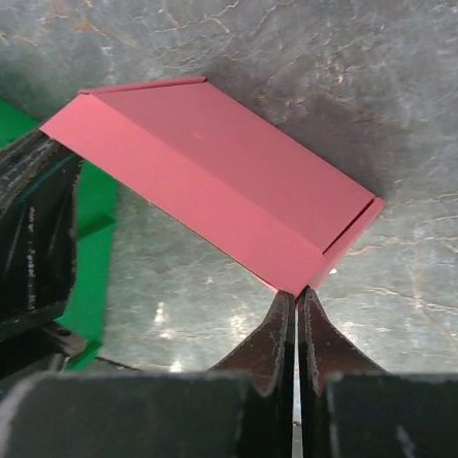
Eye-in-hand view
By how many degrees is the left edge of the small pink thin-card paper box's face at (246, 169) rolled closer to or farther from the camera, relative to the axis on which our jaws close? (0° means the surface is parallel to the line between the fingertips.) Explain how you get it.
Normal (right, down, forward): (0.31, -0.73, -0.61)
Line between the fingertips: (0.99, -0.01, -0.17)
Result: 25 deg closer to the camera.
